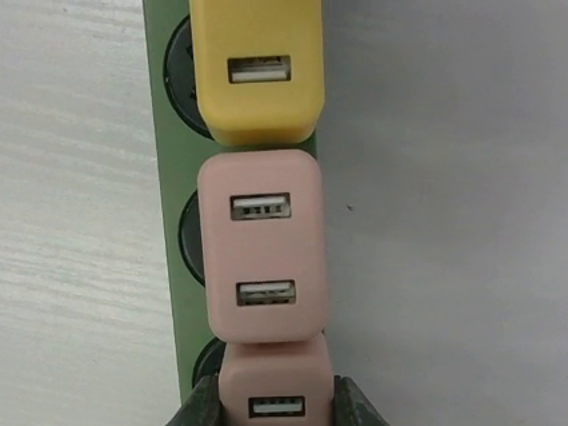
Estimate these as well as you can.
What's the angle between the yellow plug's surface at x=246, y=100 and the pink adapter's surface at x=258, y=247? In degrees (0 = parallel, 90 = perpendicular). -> 3 deg
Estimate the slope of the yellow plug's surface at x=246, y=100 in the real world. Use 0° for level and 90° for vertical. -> 2 deg
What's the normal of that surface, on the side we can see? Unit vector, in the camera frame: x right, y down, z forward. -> [0.04, 0.04, -1.00]
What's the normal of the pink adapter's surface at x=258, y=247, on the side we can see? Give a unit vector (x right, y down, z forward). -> [0.00, 0.01, -1.00]
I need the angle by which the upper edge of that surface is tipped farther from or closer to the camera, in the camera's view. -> 4 deg closer
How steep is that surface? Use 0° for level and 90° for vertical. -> 1 deg
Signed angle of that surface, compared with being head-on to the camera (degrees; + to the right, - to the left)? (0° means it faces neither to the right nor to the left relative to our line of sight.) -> -2
